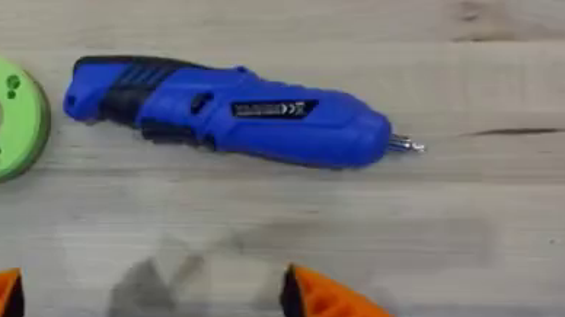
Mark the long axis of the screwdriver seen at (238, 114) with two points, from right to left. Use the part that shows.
(424, 149) and (66, 81)
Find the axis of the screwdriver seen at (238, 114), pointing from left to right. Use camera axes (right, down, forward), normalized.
x=0.97, y=0.22, z=0.05
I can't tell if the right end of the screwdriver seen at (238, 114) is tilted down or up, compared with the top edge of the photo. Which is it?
down
